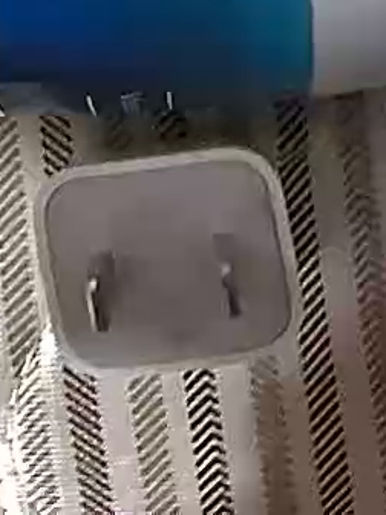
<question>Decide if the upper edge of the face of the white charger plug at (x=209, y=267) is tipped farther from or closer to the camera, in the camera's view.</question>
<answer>closer</answer>
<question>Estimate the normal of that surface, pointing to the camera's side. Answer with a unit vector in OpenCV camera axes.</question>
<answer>(0.00, 0.21, -0.98)</answer>
